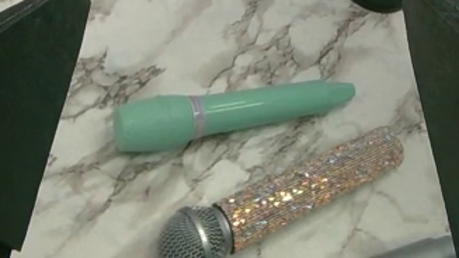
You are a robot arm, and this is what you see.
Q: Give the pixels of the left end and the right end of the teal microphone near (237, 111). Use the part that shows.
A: (115, 132) and (355, 90)
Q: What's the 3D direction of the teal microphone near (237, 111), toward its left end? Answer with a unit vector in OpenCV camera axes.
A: [-0.90, 0.15, -0.40]
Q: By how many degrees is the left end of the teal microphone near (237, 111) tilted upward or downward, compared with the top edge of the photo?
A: down by 10 degrees
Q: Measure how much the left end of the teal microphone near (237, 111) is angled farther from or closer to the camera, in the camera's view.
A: closer by 26 degrees
